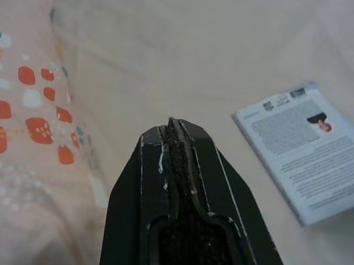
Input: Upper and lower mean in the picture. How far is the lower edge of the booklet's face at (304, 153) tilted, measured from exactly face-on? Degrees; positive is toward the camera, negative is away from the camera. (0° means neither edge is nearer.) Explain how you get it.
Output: Normal (right, down, forward): [-0.07, -0.48, -0.88]
Result: 26
